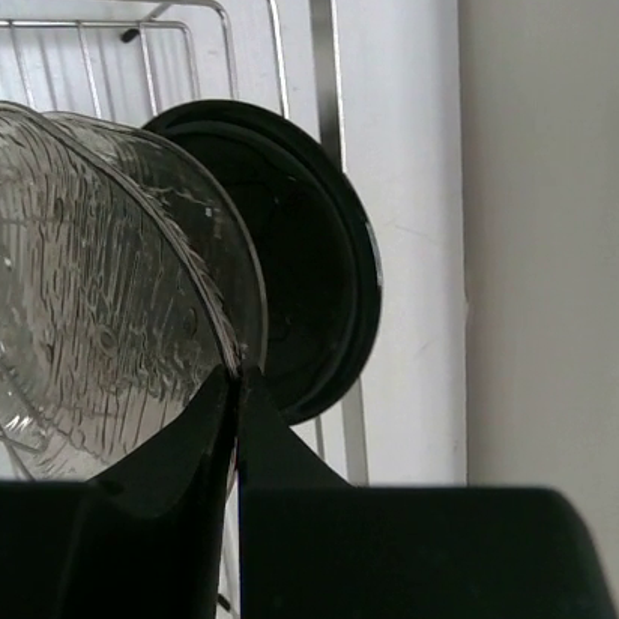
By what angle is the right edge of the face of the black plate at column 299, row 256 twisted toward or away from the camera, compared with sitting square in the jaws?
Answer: Toward by 28°
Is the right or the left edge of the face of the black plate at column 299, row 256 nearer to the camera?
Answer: Right
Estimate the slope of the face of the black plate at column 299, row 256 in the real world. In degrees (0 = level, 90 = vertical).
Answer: 69°
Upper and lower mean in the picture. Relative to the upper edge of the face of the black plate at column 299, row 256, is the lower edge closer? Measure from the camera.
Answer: Nope
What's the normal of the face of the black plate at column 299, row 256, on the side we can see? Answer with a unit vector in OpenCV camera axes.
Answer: (-0.40, 0.26, -0.88)
